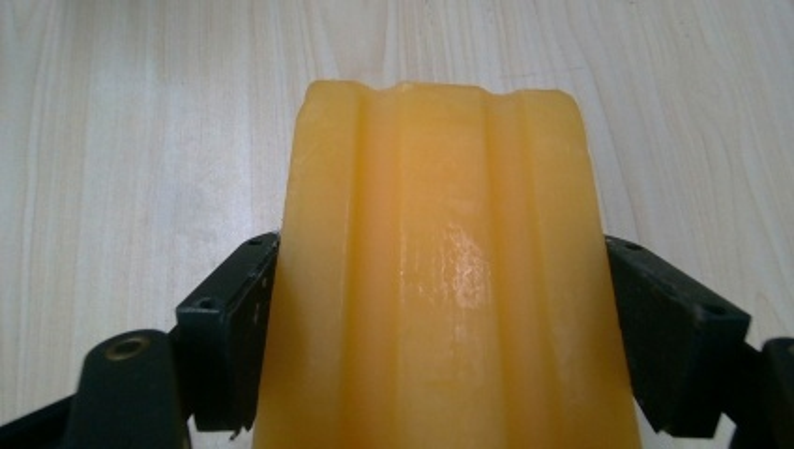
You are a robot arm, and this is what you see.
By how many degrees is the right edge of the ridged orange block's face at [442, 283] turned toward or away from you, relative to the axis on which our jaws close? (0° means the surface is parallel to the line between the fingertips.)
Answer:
toward by 1 degree
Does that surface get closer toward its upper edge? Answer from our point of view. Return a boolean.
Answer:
false
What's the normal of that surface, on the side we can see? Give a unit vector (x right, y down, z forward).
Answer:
[0.00, -0.28, -0.96]
